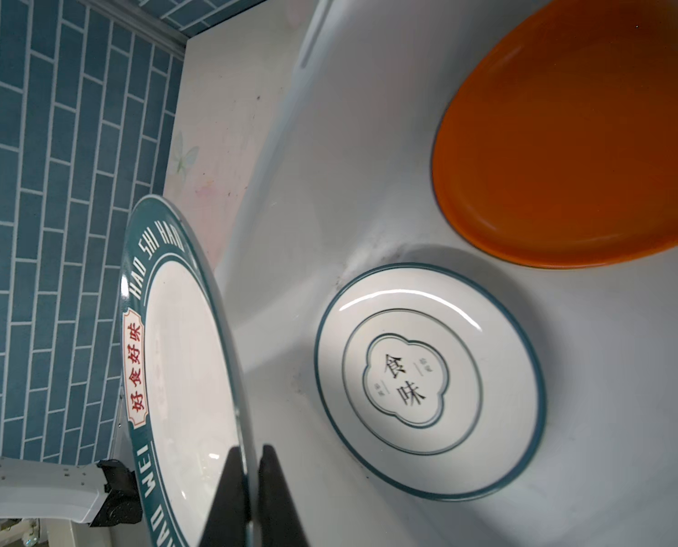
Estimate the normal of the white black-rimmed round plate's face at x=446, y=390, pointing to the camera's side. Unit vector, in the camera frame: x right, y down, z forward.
[-0.53, -0.06, -0.85]
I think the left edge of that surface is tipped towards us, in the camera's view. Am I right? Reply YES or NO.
NO
